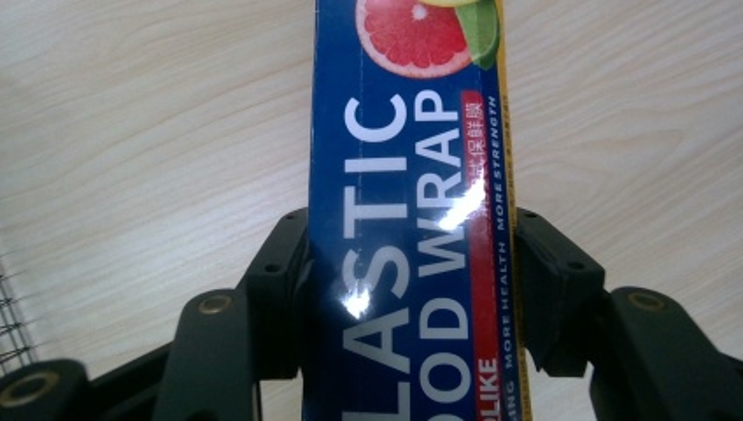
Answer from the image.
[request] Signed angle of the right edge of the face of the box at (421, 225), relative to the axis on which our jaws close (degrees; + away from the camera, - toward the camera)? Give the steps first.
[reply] Normal (right, down, forward): [-0.06, -0.21, -0.98]
Line between the fingertips: [1.00, 0.01, 0.00]
Result: -3
